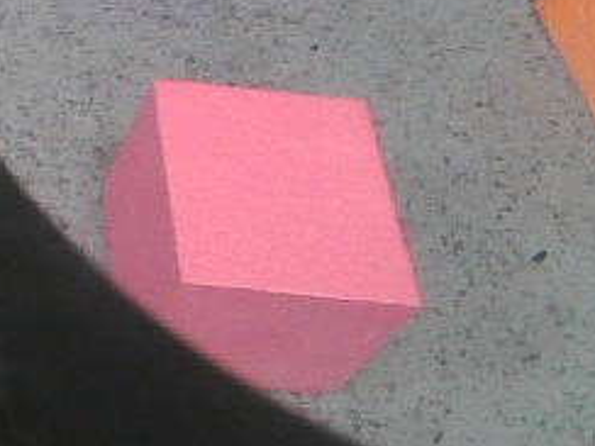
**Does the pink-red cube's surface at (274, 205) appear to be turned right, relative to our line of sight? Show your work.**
Normal (right, down, forward): x=0.35, y=-0.48, z=-0.81
Result: yep

